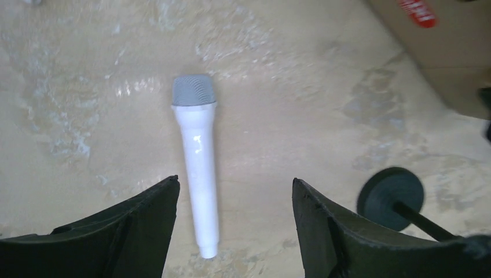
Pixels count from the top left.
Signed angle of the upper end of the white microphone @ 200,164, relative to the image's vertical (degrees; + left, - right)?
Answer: 6
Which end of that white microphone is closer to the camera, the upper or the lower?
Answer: The upper end.
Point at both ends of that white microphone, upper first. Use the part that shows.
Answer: 190,75 and 210,258
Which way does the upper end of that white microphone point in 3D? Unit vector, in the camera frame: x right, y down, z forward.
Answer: x=-0.04, y=-0.95, z=-0.32
